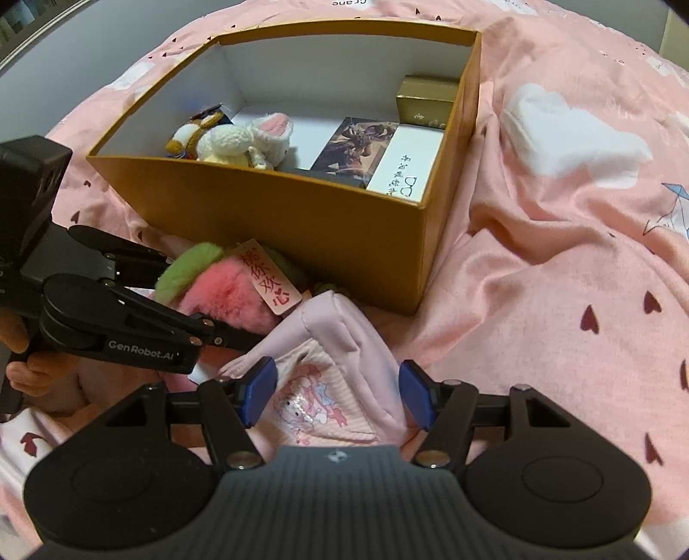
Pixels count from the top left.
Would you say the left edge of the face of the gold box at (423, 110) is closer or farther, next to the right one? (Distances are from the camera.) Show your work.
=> Normal (right, down, forward): [-0.37, 0.78, -0.50]
Result: Farther.
